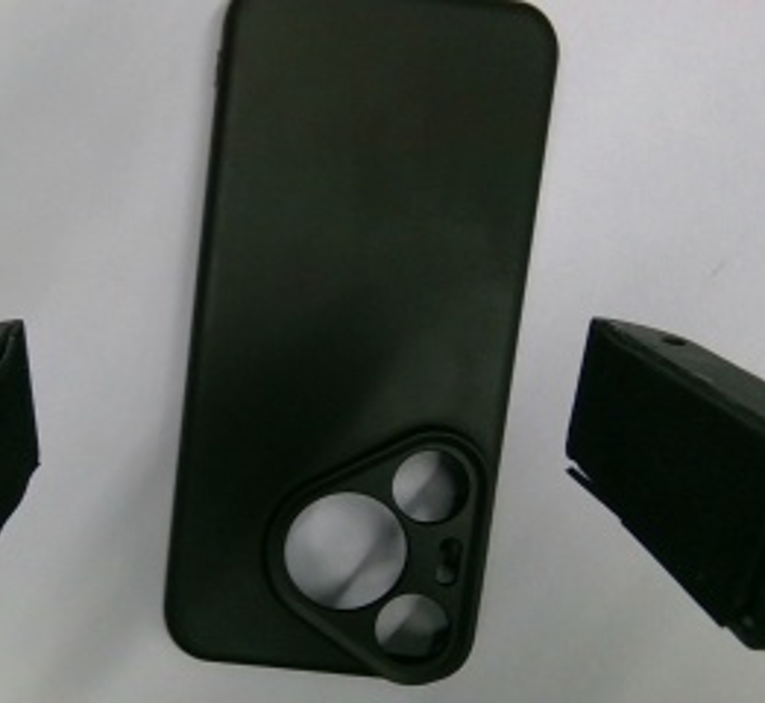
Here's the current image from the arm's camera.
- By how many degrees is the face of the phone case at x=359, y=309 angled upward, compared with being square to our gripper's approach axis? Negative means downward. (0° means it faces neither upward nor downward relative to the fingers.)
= 14
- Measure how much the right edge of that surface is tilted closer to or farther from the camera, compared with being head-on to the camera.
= Farther from the camera by 9°.
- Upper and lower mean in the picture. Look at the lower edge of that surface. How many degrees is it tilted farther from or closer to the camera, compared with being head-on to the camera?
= Farther from the camera by 1°.
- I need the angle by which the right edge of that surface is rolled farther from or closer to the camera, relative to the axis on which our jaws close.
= Farther from the camera by 1°.
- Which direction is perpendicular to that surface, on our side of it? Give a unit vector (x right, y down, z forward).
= (0.20, 0.08, -0.98)
